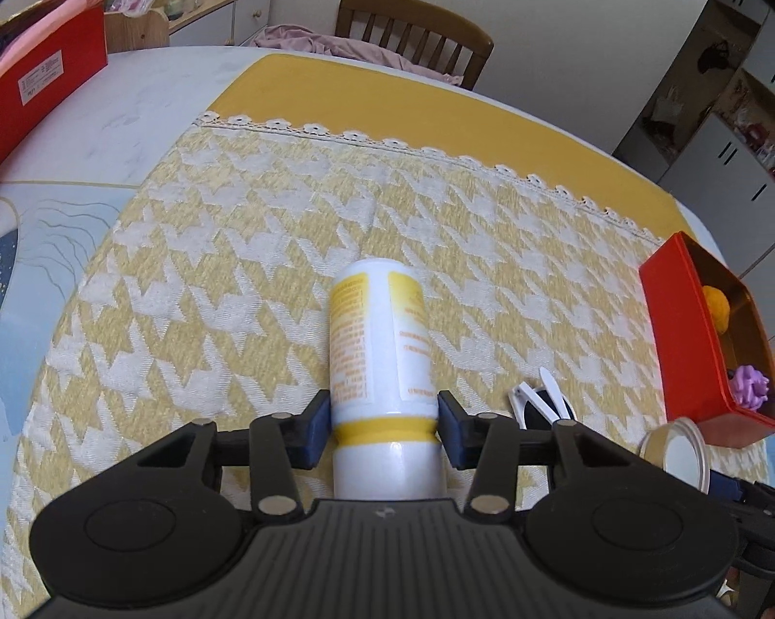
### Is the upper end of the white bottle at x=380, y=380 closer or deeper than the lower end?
deeper

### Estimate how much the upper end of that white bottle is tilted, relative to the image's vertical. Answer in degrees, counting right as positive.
-4

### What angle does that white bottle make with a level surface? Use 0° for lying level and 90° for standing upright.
3°

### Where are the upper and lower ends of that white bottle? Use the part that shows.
x=371, y=258 and x=389, y=502

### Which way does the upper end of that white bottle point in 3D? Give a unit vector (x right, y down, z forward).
x=-0.08, y=-0.83, z=0.55

